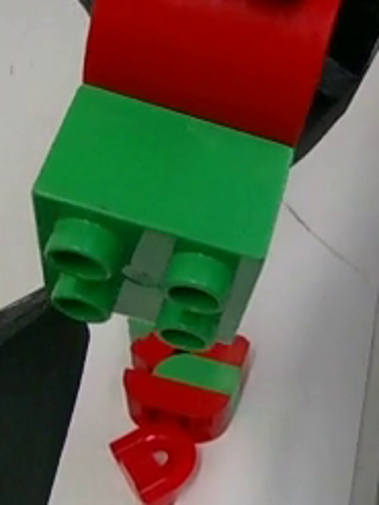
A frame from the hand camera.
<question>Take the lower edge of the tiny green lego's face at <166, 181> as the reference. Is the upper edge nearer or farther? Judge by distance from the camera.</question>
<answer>Farther</answer>
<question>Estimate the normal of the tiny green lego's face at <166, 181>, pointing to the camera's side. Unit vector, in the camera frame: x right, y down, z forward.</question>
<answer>[0.15, -0.48, -0.86]</answer>
